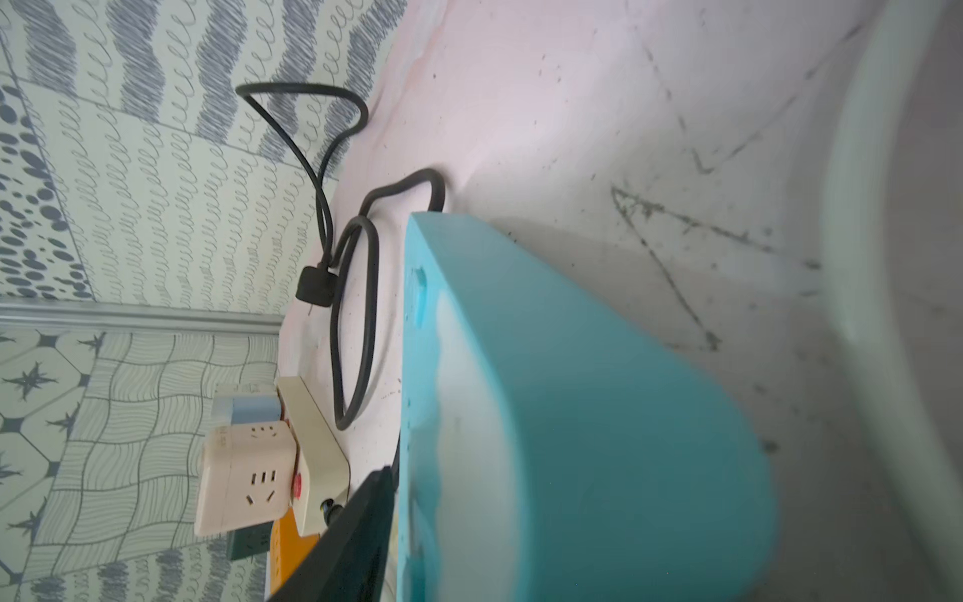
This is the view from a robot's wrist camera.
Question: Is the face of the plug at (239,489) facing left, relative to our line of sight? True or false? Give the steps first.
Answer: Normal (right, down, forward): x=0.64, y=0.10, z=-0.76
Result: false

